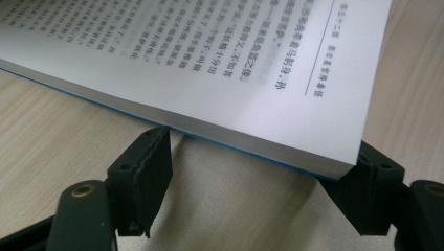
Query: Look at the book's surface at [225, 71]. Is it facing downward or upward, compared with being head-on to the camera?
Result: upward
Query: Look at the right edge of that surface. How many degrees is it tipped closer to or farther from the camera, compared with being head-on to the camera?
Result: closer to the camera by 8°
